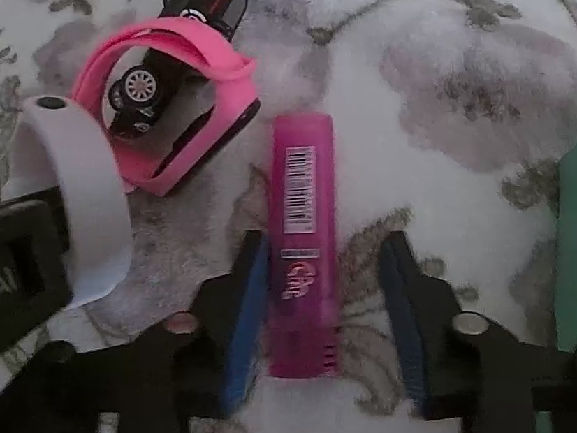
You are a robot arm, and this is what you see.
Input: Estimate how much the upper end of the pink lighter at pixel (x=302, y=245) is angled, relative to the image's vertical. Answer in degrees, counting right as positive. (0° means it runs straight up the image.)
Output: -1
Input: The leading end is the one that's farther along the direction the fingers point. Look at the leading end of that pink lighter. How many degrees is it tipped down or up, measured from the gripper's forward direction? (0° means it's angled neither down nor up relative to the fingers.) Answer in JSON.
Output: {"direction": "up", "degrees": 53}
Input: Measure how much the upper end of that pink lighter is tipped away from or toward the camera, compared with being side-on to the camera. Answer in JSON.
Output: {"direction": "away", "degrees": 7}
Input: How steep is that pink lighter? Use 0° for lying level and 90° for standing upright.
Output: 1 degree
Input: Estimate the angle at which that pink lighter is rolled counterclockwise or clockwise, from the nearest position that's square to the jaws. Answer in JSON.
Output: {"direction": "counterclockwise", "degrees": 1}
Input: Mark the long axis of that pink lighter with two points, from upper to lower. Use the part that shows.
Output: (x=301, y=112) and (x=304, y=377)
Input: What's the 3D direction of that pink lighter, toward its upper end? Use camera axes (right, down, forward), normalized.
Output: [0.00, -0.98, 0.18]
